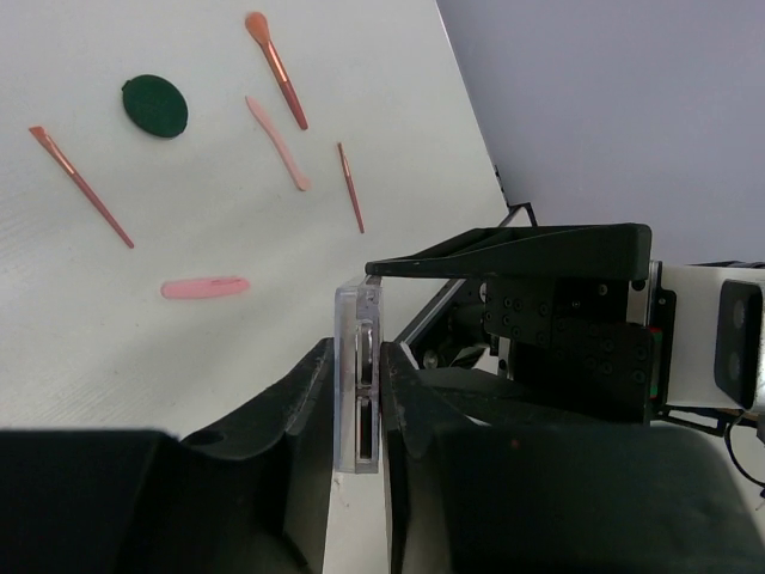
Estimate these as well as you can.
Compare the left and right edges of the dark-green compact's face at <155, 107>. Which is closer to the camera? the left edge
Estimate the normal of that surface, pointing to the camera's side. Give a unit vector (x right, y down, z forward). (0.73, -0.04, -0.69)
